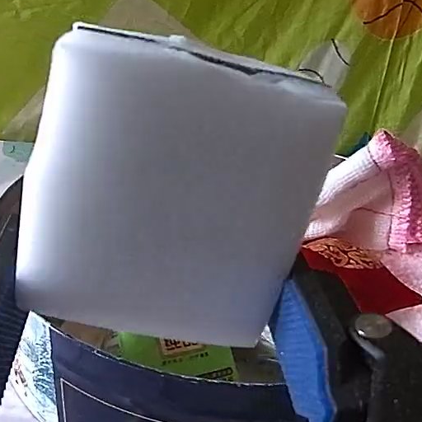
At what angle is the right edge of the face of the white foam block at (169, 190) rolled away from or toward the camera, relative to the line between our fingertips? Toward by 3 degrees.
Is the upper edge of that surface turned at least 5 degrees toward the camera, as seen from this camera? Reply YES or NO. YES
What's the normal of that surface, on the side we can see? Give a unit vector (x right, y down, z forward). (0.08, 0.40, -0.91)
